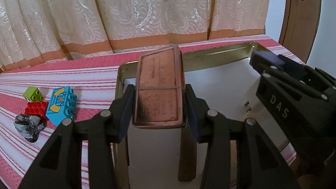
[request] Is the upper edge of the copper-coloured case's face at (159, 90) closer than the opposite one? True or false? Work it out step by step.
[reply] Normal (right, down, forward): (-0.25, -0.29, -0.92)
Result: False.
